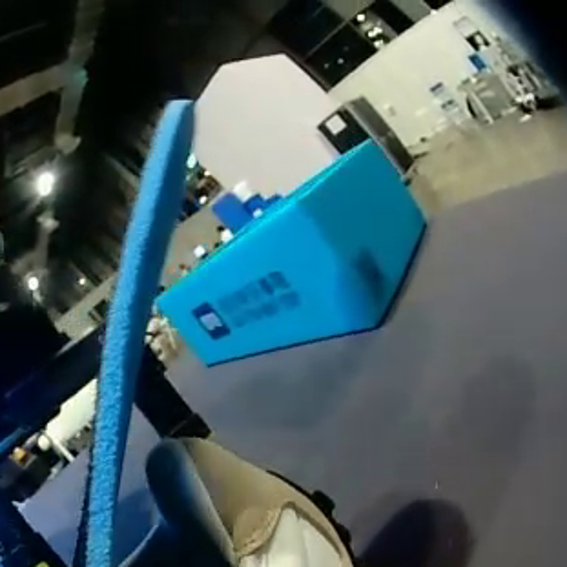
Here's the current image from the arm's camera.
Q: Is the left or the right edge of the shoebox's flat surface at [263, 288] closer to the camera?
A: Right
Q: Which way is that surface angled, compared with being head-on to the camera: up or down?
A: Down
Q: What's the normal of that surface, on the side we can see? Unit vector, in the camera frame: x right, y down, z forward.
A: (-0.50, 0.51, -0.70)
